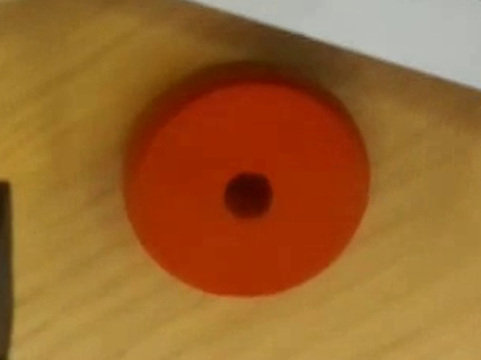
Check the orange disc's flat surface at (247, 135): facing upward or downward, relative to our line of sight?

Down

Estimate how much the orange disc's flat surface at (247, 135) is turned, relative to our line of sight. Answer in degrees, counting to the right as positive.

6

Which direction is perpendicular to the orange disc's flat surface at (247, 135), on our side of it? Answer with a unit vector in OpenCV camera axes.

x=0.09, y=0.42, z=-0.90

